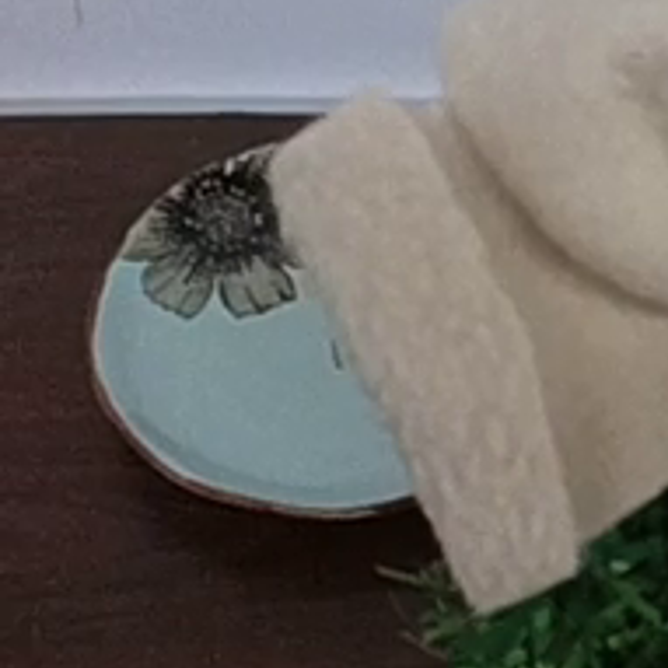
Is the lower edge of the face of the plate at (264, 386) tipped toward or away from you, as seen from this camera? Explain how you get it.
Normal (right, down, forward): x=-0.07, y=-0.73, z=-0.68
Result: Toward me.

